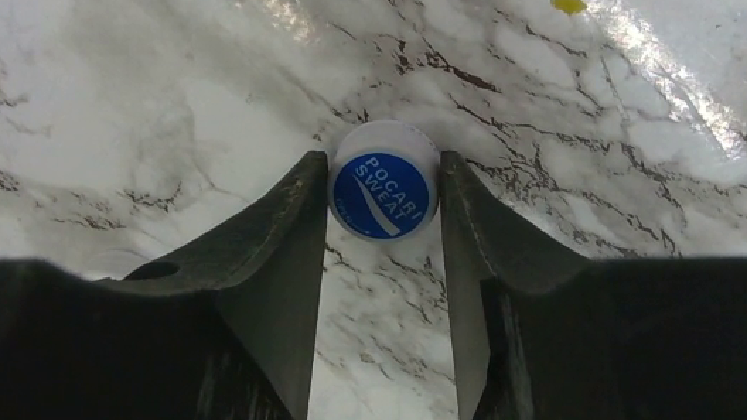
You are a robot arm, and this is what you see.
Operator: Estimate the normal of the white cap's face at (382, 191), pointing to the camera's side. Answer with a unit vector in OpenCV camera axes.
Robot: [-0.11, 0.49, -0.87]
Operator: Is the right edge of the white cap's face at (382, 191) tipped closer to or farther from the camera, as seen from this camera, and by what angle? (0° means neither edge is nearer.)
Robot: 6° closer to the camera
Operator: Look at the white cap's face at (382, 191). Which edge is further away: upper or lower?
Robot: the lower edge
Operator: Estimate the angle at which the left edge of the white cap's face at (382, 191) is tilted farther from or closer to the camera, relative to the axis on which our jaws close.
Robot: 3° farther from the camera
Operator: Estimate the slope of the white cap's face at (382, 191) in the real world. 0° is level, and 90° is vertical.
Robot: 4°
